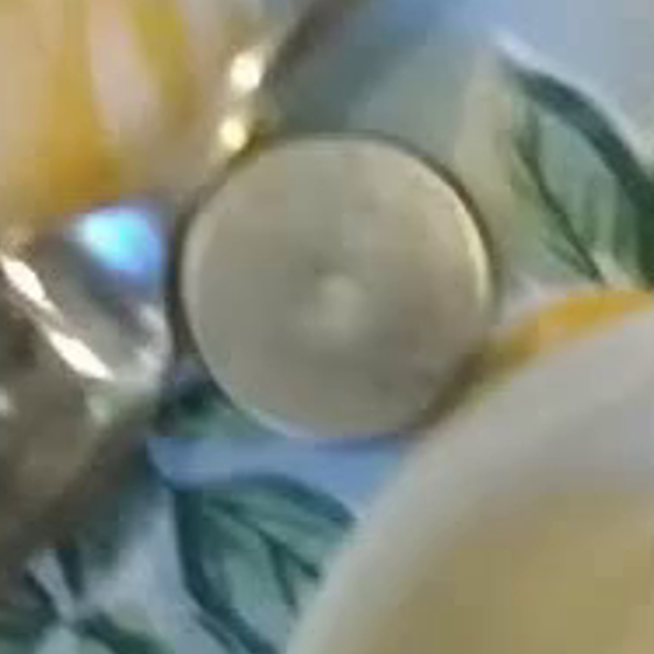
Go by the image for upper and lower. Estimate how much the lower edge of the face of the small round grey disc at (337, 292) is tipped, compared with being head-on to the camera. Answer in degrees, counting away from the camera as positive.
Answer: 1
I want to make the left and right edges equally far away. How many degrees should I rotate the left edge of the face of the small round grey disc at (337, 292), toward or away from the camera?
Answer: Turn it 1 degree toward the camera.
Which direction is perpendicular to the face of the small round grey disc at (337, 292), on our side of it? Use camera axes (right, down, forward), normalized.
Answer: x=-0.02, y=0.04, z=-1.00
